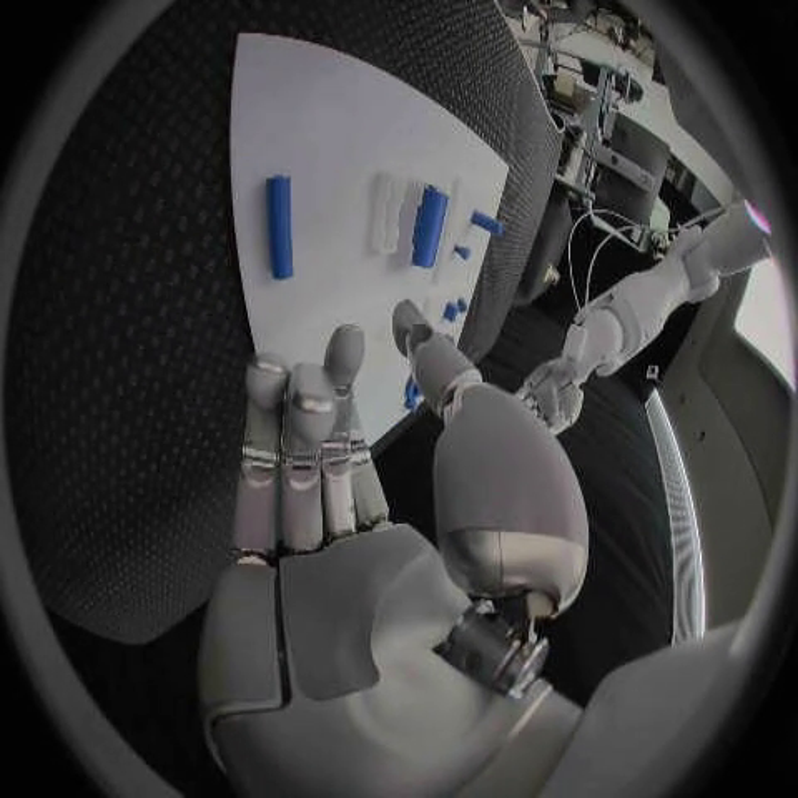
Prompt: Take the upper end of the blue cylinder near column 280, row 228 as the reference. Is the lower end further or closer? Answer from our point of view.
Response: further

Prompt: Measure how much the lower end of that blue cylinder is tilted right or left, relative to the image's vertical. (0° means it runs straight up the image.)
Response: right by 2°

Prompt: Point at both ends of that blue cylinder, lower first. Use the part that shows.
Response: column 282, row 279 and column 279, row 176

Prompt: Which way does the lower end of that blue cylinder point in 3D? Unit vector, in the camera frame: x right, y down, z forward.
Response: [-0.18, 0.70, 0.69]

